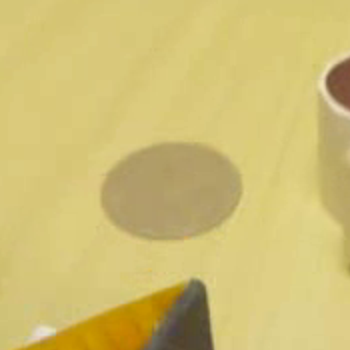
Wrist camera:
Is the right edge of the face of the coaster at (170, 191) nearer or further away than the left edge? nearer
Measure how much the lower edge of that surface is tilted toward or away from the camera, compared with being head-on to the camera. toward by 43 degrees
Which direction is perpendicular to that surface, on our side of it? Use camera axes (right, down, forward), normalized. (-0.17, -0.69, -0.70)
